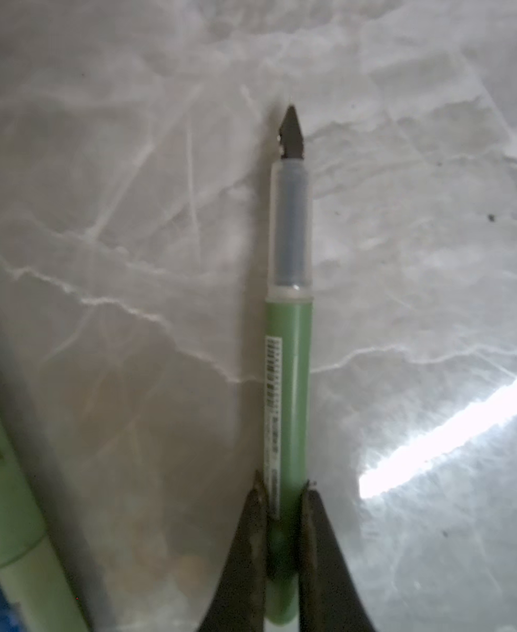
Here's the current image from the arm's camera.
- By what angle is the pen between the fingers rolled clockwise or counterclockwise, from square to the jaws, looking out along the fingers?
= clockwise by 2 degrees
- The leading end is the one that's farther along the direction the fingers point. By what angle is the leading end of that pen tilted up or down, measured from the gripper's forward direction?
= up by 64 degrees
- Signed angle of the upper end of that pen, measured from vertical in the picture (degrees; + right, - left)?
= 1
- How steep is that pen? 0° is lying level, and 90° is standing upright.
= 4 degrees
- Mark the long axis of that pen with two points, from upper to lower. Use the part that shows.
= <291, 105> and <280, 624>
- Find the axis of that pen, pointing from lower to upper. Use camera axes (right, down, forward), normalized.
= x=0.02, y=-1.00, z=-0.02
